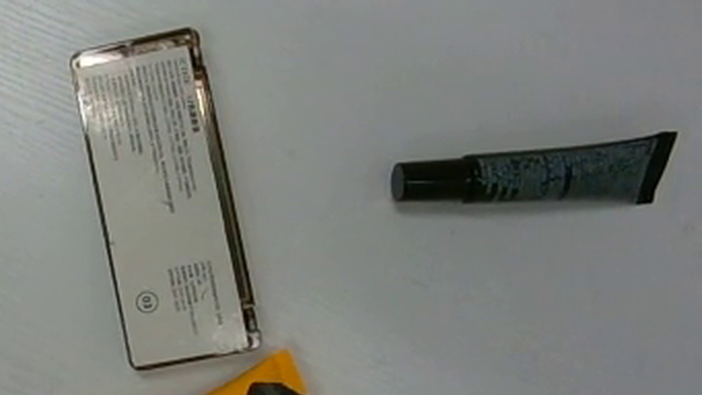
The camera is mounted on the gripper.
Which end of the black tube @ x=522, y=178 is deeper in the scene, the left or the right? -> right
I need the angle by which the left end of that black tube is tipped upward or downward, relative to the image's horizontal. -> 4 degrees down
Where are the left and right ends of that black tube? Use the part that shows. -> x=391, y=186 and x=676, y=169
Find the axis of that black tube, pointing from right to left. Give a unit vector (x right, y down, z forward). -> (-0.96, 0.04, -0.29)
